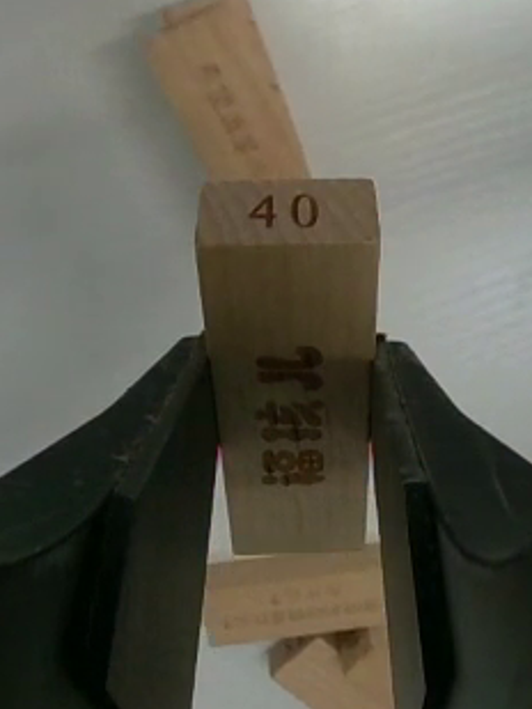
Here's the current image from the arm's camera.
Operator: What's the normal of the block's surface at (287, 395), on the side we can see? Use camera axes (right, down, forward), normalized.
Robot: [-0.04, 0.71, -0.70]
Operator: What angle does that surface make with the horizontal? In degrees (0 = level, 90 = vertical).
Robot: 21 deg
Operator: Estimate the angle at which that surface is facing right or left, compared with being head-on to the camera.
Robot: left by 1 deg
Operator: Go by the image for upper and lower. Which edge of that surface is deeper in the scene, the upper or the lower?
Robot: the lower edge
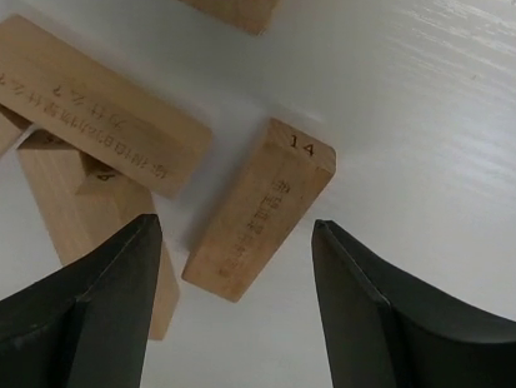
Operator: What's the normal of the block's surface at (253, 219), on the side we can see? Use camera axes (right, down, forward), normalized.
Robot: [-0.15, 0.60, -0.79]
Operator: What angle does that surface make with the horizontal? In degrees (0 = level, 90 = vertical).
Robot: 0 deg
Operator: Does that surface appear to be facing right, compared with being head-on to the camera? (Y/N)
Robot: N
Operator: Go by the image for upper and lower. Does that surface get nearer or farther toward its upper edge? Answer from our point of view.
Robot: nearer
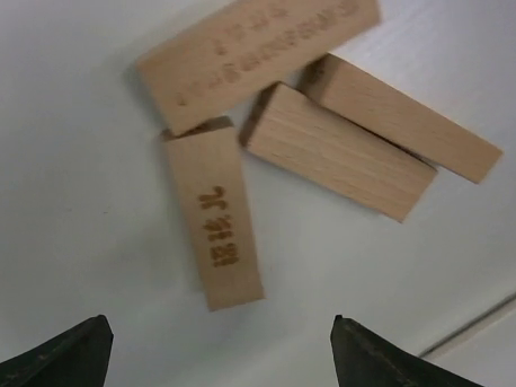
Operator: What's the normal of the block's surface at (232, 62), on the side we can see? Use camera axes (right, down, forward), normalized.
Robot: [0.20, 0.36, -0.91]
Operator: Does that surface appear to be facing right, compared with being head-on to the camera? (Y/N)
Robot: Y
